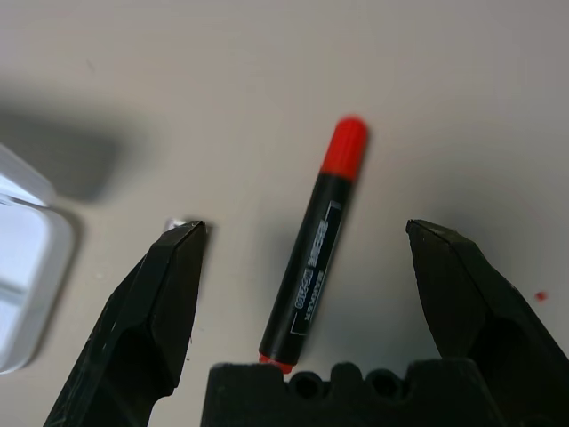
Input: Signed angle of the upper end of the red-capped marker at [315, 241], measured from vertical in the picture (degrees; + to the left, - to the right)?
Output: -18
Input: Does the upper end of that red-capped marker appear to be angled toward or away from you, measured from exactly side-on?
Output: Away
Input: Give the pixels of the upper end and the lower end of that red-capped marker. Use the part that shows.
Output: [355, 116] and [274, 369]
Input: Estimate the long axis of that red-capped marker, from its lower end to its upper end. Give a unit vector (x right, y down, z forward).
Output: x=0.32, y=-0.93, z=0.17
